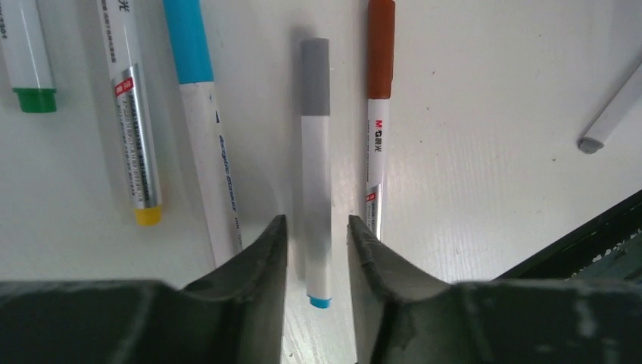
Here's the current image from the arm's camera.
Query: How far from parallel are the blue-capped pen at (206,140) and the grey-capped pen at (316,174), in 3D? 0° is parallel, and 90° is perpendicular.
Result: 8 degrees
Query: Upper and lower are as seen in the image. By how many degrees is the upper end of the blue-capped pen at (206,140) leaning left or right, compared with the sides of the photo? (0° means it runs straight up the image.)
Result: 10 degrees left
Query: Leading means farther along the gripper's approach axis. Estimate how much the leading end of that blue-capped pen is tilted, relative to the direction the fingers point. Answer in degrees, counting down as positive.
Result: -60
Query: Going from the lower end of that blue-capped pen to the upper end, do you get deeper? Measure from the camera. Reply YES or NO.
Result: NO
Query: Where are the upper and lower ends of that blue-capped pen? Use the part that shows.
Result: (182,0) and (228,263)
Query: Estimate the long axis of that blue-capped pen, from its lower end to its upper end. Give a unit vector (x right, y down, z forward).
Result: [-0.05, -0.93, -0.35]
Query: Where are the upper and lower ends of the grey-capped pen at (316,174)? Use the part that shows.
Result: (313,38) and (319,308)
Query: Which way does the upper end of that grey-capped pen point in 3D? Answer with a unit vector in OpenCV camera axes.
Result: [-0.02, -0.97, -0.22]
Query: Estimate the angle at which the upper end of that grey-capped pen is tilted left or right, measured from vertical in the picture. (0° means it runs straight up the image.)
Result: 1 degree left
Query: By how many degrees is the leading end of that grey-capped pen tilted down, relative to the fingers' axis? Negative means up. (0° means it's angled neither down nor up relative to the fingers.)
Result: -53
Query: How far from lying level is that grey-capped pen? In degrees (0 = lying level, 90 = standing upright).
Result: 3 degrees
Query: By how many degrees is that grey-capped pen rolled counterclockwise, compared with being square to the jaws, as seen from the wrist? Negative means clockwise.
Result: 1
